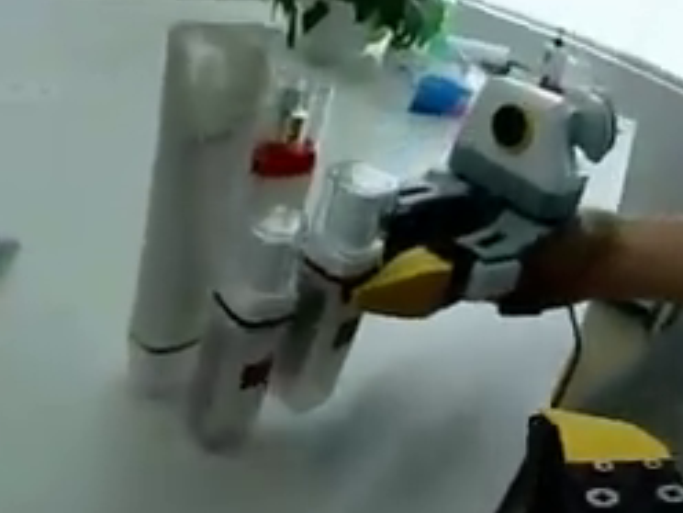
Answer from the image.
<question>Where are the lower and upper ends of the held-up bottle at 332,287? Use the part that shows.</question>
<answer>296,409 and 362,164</answer>
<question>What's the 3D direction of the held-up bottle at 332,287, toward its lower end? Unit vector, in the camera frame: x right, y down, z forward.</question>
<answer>[-0.21, 0.85, 0.48]</answer>
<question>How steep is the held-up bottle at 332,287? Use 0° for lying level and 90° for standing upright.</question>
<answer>85 deg</answer>
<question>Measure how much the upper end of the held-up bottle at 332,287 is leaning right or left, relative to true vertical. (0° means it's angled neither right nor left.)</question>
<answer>left by 5 deg</answer>
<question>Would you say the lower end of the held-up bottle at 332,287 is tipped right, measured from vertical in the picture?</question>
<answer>no</answer>
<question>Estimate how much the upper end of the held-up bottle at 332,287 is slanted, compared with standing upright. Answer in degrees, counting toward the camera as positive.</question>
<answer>0</answer>
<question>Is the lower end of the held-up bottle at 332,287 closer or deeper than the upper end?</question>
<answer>deeper</answer>
